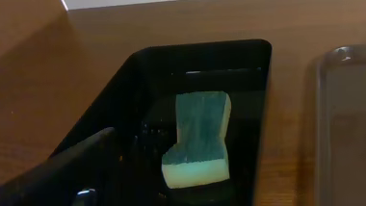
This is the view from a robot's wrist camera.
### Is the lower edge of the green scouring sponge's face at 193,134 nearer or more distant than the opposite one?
Nearer.

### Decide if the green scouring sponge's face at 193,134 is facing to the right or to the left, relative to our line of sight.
To the left.

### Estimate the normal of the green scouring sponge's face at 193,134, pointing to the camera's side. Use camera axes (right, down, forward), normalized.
(-0.25, -0.74, -0.62)

